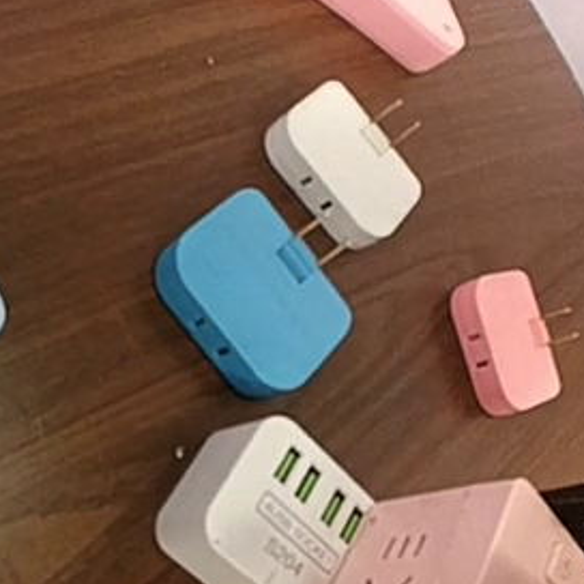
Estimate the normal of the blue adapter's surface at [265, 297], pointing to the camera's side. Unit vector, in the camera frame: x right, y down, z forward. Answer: [0.60, -0.31, -0.74]
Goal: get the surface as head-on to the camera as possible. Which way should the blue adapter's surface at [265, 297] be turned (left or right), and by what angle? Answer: turn it 37 degrees left
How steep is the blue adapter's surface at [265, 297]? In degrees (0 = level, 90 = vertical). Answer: 0 degrees
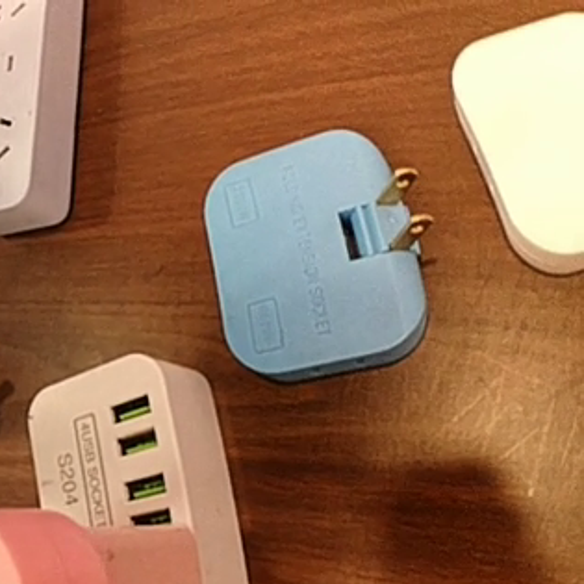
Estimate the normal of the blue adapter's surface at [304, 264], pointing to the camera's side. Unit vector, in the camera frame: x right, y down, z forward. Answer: [-0.29, -0.27, -0.92]
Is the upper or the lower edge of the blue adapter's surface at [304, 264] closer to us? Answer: the lower edge
